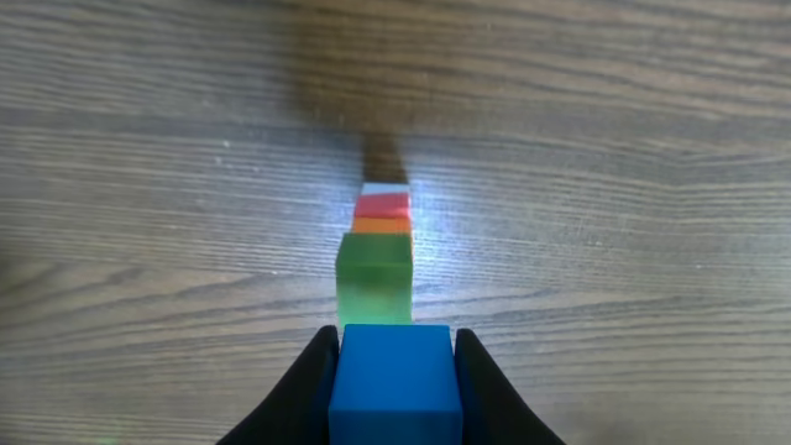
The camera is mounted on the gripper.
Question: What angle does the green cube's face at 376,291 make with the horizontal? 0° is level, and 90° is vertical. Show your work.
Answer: Normal (right, down, forward): (-0.01, 0.27, -0.96)
Up: (0.01, 0.33, -0.95)
Result: 4 degrees.

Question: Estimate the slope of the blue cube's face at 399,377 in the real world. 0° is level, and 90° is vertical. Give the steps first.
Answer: Normal (right, down, forward): (0.01, -0.88, -0.47)
Up: (0.01, 0.33, -0.95)
Result: 81 degrees.

